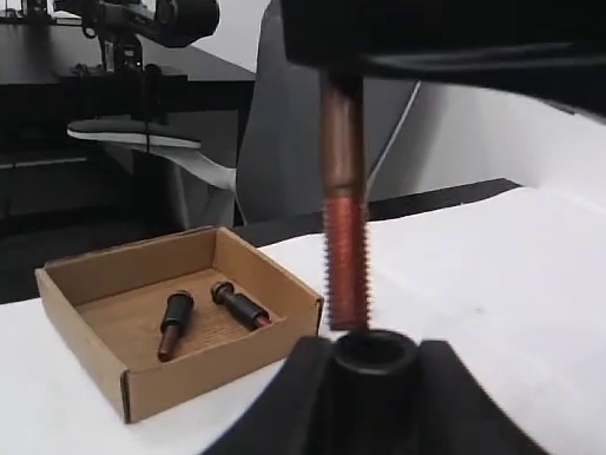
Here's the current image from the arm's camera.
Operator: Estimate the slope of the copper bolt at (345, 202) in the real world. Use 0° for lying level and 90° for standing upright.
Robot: 71 degrees
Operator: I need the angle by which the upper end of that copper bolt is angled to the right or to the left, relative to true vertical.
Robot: 7 degrees left
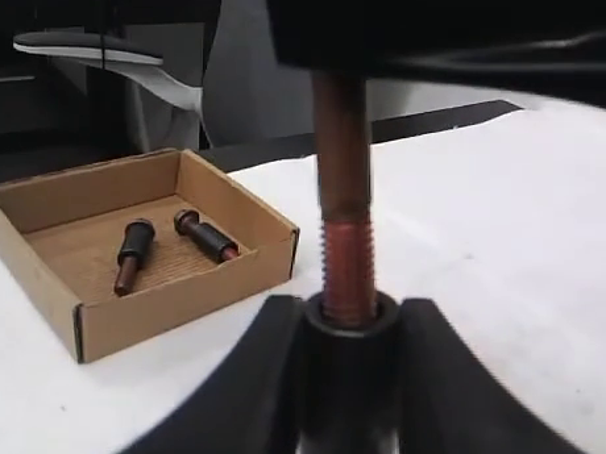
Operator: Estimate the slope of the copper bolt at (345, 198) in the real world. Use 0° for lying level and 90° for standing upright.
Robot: 77 degrees
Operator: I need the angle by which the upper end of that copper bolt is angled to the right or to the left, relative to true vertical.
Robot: 11 degrees left
